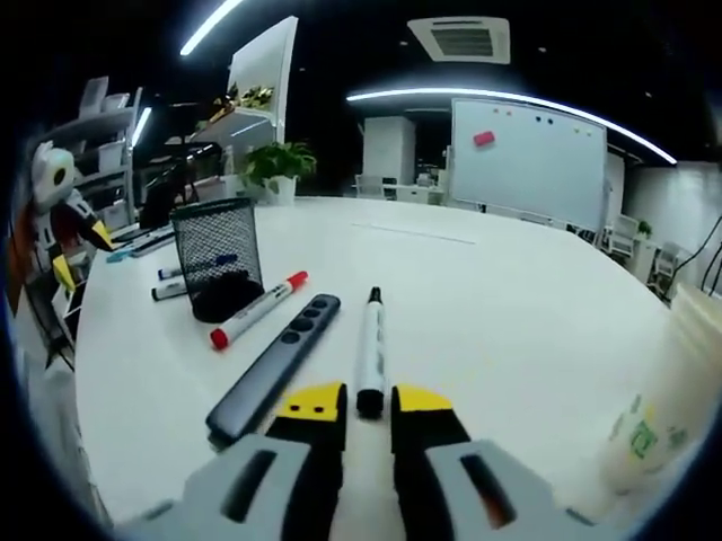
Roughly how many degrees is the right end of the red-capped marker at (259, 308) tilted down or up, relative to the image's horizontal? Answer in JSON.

{"direction": "up", "degrees": 37}

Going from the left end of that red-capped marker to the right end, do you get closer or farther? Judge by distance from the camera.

farther

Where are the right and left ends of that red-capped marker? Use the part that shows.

(307, 272) and (212, 344)

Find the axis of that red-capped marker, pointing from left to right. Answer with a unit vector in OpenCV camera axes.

(0.33, -0.36, 0.87)

